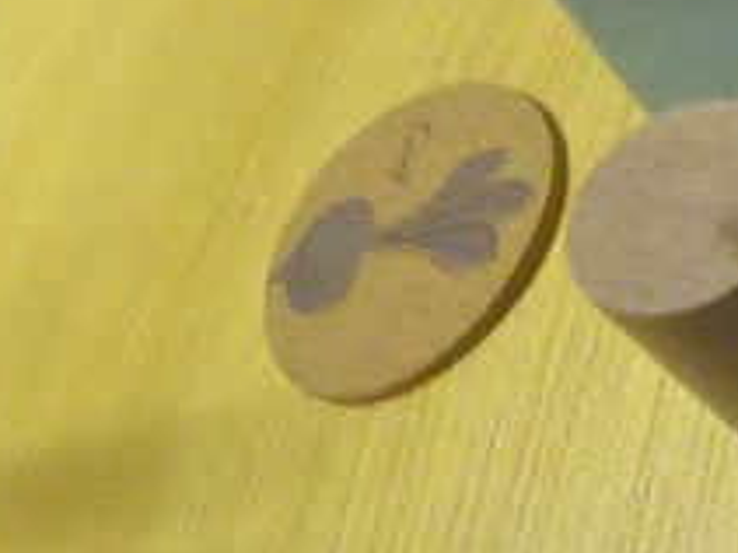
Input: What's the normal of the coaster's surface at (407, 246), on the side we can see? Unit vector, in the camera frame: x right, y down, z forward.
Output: (-0.64, -0.41, -0.65)
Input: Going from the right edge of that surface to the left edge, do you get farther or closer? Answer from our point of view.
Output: Farther.
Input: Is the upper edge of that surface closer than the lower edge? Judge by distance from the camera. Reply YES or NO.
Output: NO
